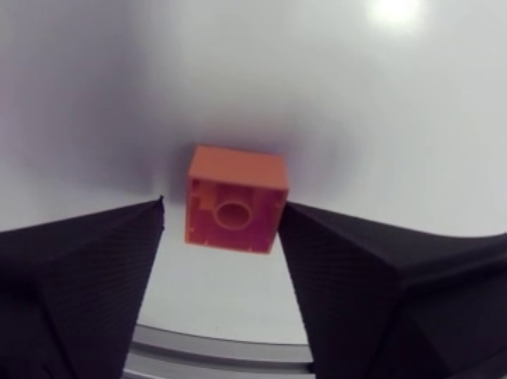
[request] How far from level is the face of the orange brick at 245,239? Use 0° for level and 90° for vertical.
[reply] 5°
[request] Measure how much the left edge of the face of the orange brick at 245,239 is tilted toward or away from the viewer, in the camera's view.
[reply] 0°
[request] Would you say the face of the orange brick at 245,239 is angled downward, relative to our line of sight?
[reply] Yes
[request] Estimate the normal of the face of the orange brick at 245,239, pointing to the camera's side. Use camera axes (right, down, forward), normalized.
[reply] [0.02, 0.54, -0.84]
